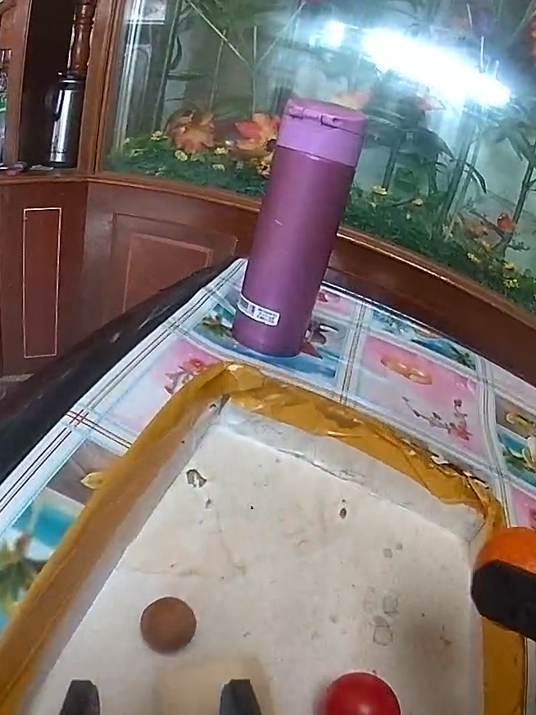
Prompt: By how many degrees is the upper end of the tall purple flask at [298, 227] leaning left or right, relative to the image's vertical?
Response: Right by 18°

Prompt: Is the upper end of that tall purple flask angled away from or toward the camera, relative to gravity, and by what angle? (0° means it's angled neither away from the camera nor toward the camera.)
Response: Away by 2°

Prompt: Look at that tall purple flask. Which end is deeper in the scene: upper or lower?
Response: Lower

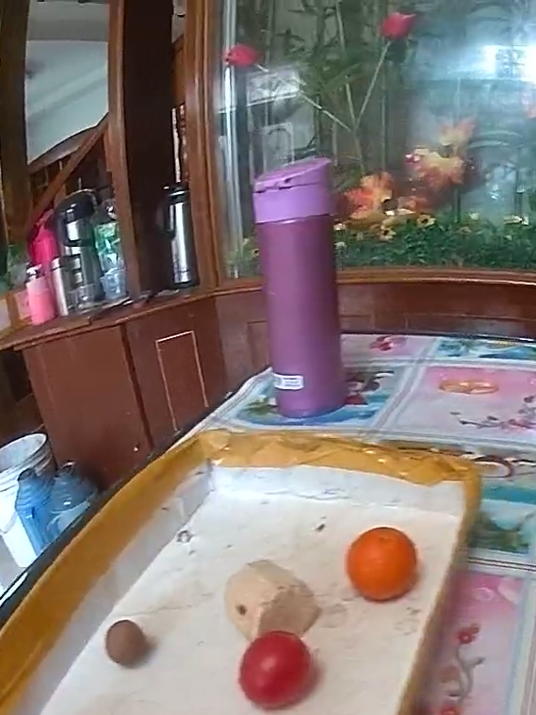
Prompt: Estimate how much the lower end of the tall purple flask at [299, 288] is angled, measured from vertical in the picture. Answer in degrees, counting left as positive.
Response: -4

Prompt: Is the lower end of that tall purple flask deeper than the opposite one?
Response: Yes

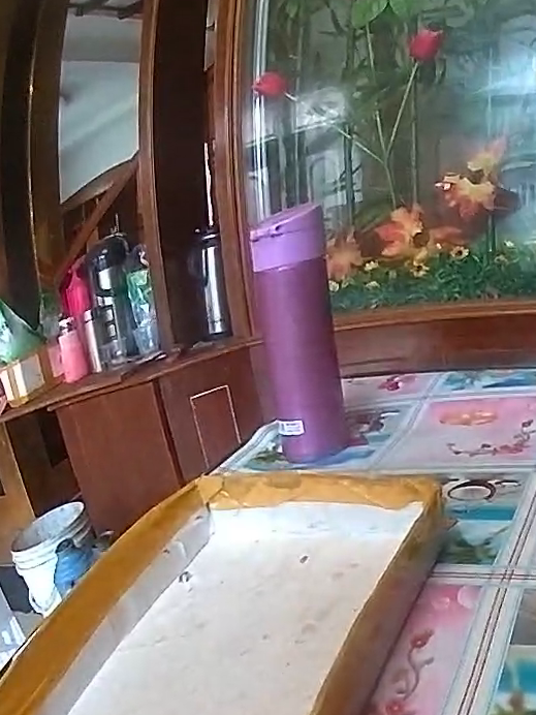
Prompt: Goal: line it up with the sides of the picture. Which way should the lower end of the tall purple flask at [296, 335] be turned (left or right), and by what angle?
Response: Turn it left by 9°

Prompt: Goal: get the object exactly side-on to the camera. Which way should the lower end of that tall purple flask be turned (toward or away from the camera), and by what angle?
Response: Turn it toward the camera by 8°

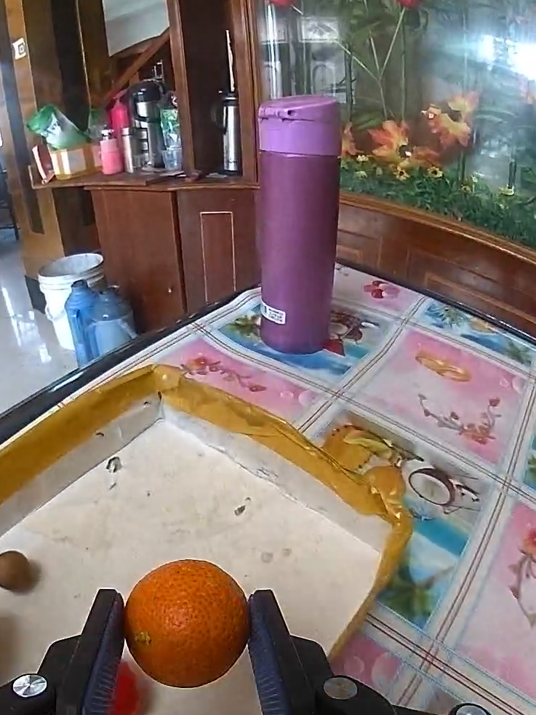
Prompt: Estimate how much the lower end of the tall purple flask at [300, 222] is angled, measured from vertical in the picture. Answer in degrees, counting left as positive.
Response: 1

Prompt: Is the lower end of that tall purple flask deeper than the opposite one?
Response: Yes

